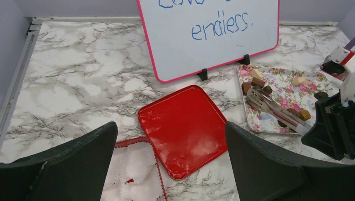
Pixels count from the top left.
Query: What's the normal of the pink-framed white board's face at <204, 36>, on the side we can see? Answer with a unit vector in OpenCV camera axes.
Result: [0.39, 0.28, -0.88]
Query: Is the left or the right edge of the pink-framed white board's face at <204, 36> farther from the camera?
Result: Right
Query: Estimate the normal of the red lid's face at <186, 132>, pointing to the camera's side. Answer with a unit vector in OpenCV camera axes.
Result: [0.12, -0.50, -0.86]
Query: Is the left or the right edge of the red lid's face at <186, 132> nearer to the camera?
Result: Left
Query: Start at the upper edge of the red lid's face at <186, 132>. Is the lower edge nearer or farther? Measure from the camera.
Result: Nearer
